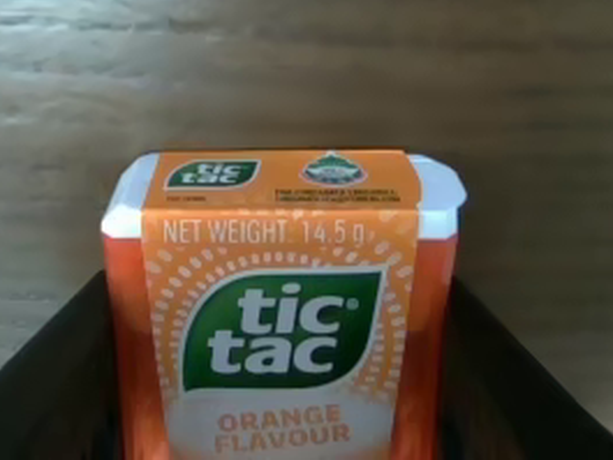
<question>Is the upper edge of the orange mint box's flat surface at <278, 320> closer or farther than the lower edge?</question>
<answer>closer</answer>
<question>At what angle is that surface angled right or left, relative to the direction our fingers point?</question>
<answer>right by 6°</answer>
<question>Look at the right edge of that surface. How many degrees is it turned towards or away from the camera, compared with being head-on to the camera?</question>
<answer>away from the camera by 4°</answer>
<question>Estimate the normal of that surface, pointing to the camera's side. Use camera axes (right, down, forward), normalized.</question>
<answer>(0.09, 0.50, -0.86)</answer>
